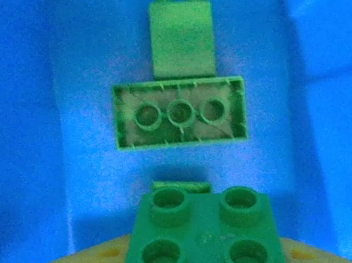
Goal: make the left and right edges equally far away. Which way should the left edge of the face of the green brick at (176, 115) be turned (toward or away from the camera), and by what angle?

Turn it away from the camera by 4°

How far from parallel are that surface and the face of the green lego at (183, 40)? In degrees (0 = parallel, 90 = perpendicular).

3°

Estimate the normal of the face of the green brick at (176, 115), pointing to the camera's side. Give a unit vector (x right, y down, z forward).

[0.08, 0.01, -1.00]

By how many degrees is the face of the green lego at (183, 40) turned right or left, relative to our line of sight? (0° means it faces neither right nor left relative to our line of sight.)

Right by 3°

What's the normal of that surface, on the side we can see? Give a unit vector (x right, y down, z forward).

[0.03, -0.01, -1.00]

